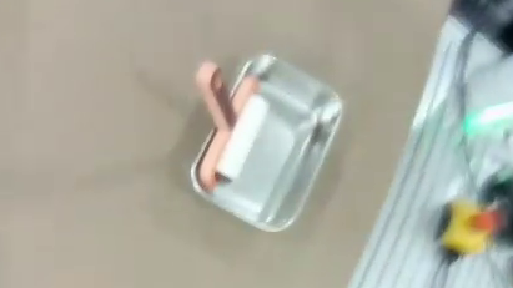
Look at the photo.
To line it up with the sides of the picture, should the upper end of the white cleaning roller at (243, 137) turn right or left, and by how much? Turn it left by 25 deg.
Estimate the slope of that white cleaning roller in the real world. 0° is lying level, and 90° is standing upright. 2 deg.
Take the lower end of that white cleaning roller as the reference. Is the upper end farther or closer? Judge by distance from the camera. Farther.
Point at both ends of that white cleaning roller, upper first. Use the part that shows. (262, 97) and (224, 178)
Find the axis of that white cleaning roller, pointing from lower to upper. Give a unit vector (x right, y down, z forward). (0.39, -0.85, 0.35)
